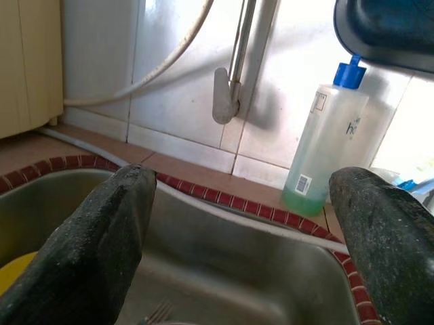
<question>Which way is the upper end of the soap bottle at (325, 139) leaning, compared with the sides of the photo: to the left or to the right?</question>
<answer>To the right.</answer>
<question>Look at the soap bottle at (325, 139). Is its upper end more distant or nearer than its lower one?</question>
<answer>Nearer.</answer>
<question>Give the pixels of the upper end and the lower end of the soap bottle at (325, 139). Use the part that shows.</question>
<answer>(357, 55) and (297, 213)</answer>
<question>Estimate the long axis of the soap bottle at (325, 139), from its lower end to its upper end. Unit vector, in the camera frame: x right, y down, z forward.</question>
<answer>[0.24, -0.91, -0.33]</answer>
